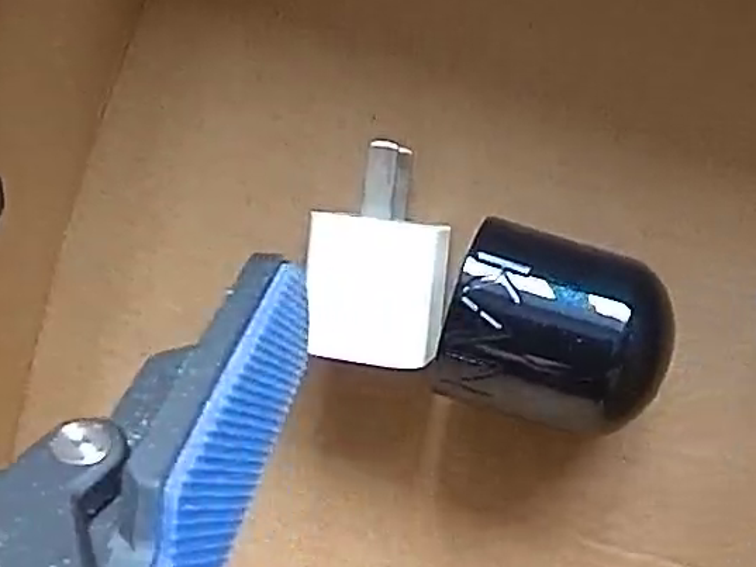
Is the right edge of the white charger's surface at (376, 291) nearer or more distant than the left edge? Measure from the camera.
nearer

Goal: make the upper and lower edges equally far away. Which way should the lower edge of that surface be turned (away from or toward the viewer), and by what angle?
turn it toward the viewer by 4°

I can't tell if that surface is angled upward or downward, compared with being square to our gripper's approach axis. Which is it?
upward

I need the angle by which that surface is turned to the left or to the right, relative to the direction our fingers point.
to the left by 1°

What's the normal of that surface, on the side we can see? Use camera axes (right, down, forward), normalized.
(-0.19, 0.05, -0.98)

